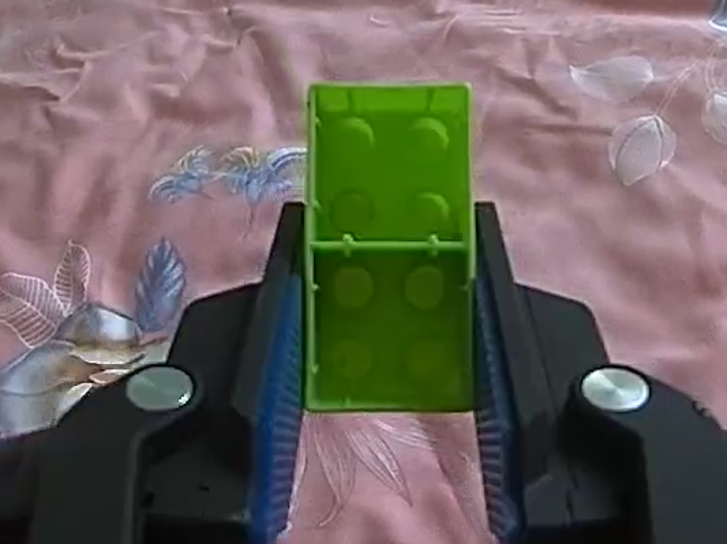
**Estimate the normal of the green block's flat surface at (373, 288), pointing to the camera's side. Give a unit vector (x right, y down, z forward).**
[-0.01, 0.00, -1.00]

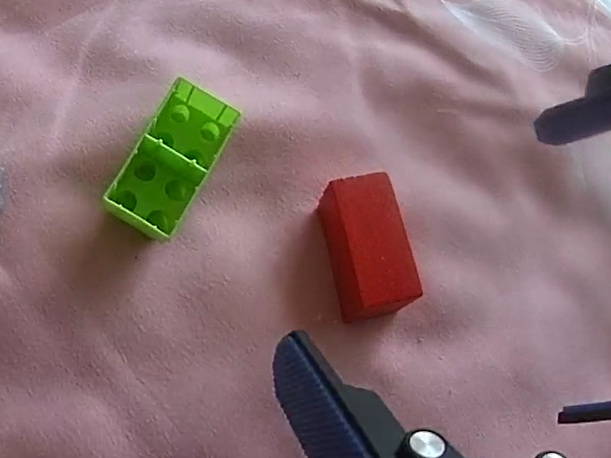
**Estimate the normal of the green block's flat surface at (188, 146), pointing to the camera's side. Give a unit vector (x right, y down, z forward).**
[0.26, -0.18, -0.95]

